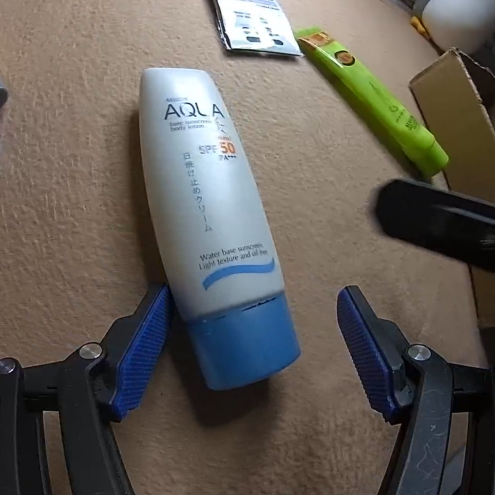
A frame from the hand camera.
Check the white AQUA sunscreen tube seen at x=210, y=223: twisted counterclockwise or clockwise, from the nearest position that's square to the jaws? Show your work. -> Ends: upper x=174, y=62; lower x=255, y=382
Axis, lower to upper (right, down, forward): [-0.27, -0.96, 0.12]
Fingers: [0.02, -0.39, 0.92]
Result: Counterclockwise
